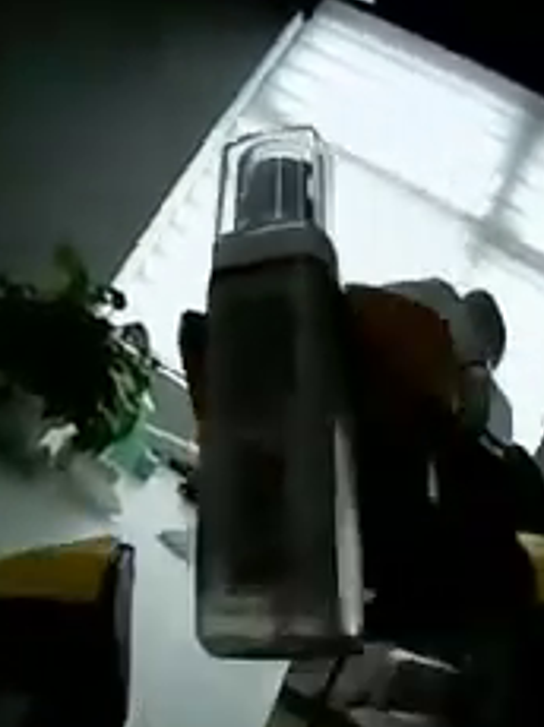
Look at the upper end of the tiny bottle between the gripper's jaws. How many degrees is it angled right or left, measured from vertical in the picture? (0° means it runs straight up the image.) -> right by 1 deg
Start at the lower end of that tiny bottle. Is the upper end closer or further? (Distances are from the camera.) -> further
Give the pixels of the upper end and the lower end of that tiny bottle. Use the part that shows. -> column 282, row 130 and column 276, row 657
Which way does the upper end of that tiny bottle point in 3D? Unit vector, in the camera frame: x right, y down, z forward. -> (0.02, -0.92, 0.38)
